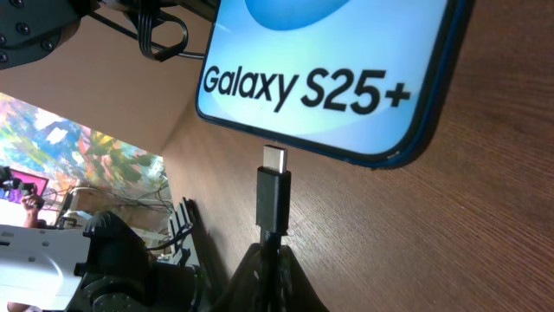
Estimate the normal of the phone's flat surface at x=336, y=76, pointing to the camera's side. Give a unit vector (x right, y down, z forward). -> [-0.65, -0.14, -0.75]
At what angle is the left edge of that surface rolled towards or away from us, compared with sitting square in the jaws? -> Away by 41°
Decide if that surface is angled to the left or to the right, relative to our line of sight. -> Left
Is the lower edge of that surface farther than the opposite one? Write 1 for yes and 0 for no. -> 0
